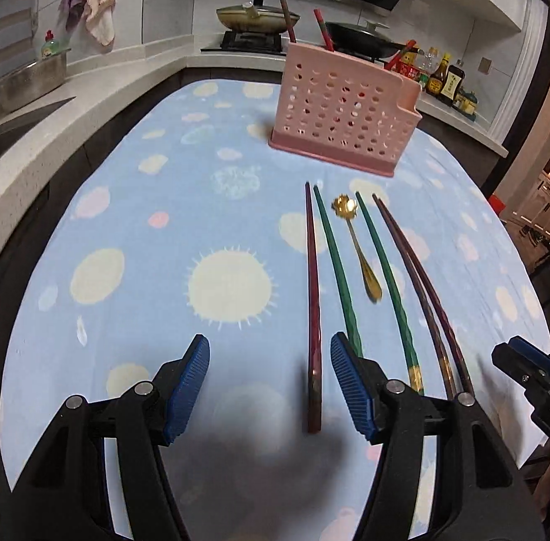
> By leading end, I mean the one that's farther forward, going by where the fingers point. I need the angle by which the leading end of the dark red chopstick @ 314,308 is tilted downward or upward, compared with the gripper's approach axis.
upward by 39 degrees
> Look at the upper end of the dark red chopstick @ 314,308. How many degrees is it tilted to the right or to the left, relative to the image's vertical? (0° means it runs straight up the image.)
to the left by 1 degree
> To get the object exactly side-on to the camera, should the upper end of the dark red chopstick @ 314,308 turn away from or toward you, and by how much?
turn it toward me by 35 degrees
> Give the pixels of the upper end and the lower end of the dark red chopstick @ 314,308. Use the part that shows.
307,182 and 313,433
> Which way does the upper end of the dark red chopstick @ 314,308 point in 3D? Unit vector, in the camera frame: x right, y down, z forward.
x=0.05, y=-0.82, z=0.58
